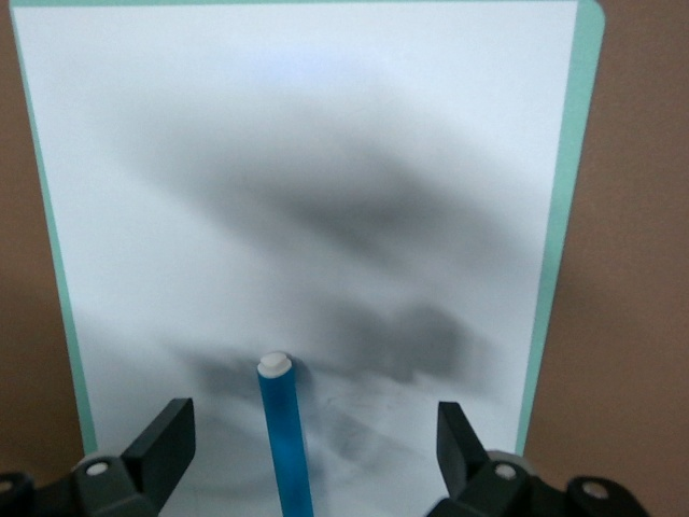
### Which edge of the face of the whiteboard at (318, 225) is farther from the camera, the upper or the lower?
Lower

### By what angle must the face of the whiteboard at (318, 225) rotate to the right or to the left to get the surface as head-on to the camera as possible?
Turn it 7 deg right

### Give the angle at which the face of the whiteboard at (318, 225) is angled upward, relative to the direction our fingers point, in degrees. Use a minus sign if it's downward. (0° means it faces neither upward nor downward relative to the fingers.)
-9

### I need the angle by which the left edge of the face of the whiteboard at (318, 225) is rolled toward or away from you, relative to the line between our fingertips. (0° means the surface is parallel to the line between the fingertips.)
4 deg away

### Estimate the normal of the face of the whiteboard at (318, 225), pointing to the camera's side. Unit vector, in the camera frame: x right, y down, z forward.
x=-0.06, y=0.26, z=-0.96

